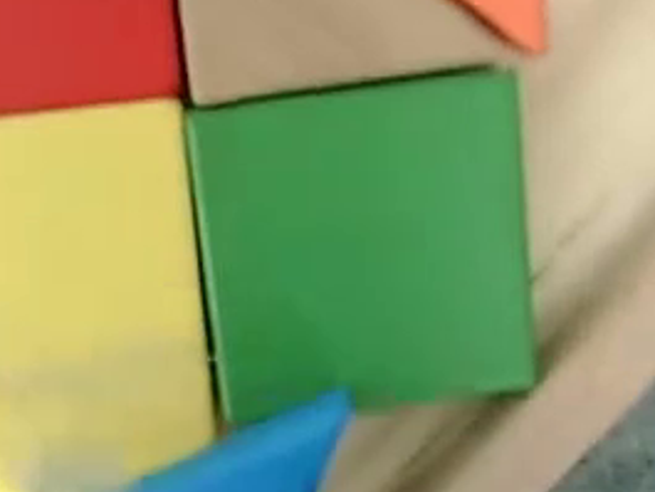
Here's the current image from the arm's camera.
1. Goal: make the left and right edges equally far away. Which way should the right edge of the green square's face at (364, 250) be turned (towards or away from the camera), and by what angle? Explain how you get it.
Normal (right, down, forward): (0.05, 0.14, -0.99)
Result: turn it towards the camera by 5 deg
